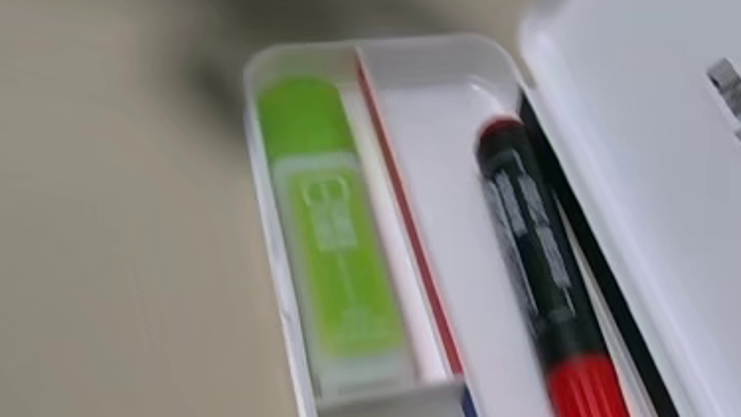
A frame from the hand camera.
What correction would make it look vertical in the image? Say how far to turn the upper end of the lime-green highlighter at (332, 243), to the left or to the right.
Turn it 14 degrees right

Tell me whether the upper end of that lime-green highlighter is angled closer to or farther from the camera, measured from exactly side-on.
Farther

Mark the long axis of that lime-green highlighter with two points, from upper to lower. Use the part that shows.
(291, 77) and (369, 392)

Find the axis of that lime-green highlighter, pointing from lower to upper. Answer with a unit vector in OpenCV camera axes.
[-0.19, -0.68, 0.71]

